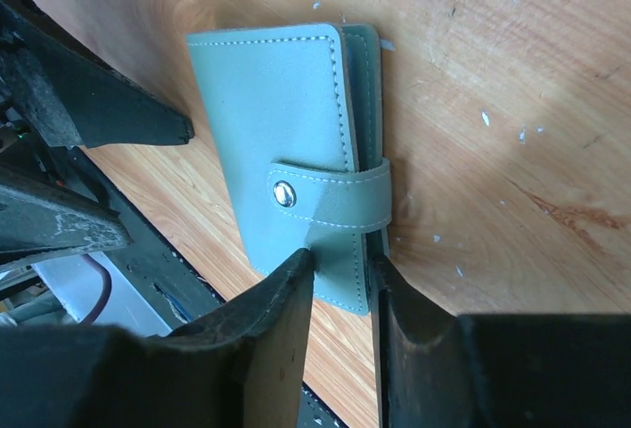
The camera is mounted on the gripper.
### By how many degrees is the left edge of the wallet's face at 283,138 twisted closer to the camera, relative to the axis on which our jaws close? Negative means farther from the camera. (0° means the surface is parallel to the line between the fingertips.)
-35

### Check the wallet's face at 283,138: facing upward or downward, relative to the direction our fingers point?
up

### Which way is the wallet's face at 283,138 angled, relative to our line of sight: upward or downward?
down

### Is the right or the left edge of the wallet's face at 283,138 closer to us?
right

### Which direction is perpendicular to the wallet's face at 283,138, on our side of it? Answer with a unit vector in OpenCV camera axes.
x=-0.65, y=0.43, z=-0.62

